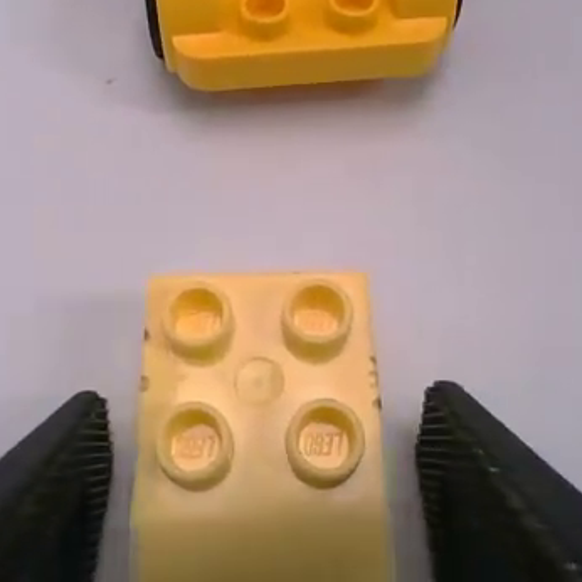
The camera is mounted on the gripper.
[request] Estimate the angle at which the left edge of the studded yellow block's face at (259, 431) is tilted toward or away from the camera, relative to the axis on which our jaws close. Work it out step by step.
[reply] Normal (right, down, forward): [0.00, -0.38, -0.93]
Line between the fingertips: [1.00, -0.01, 0.04]
Result: 2 degrees away
